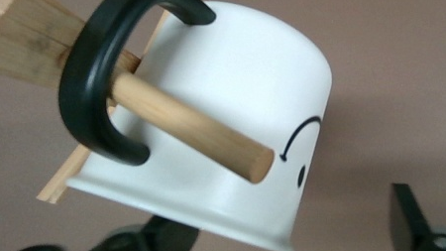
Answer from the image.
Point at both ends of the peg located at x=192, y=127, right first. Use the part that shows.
x=269, y=170 and x=110, y=80

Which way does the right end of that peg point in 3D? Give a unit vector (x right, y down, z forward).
x=0.77, y=0.43, z=-0.48

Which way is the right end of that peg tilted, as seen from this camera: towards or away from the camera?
Towards the camera.

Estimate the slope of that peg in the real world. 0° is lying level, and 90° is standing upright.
17 degrees.

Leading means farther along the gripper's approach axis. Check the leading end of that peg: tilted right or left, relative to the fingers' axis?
Left.

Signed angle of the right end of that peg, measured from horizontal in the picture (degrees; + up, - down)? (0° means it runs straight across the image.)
-30

